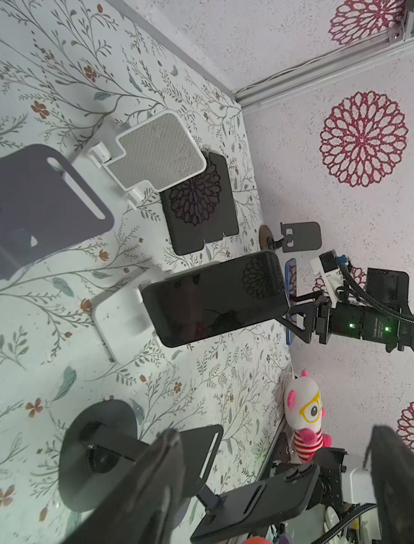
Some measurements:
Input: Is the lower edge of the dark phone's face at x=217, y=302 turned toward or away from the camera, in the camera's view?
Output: away
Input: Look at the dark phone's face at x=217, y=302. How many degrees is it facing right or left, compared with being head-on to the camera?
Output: 8° left
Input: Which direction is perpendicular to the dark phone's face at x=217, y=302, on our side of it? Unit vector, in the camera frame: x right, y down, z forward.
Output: [-0.16, 0.33, -0.93]
